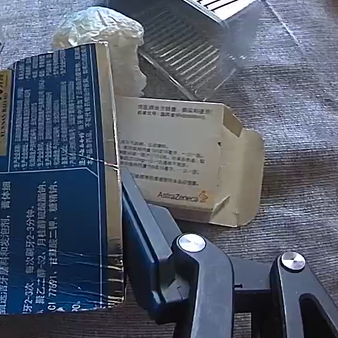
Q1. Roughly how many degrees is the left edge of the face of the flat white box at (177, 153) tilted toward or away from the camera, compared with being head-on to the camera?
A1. 0 degrees

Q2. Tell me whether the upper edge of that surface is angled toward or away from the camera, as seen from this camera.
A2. away from the camera

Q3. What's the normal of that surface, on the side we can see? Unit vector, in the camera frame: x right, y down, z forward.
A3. [-0.02, -0.26, -0.97]

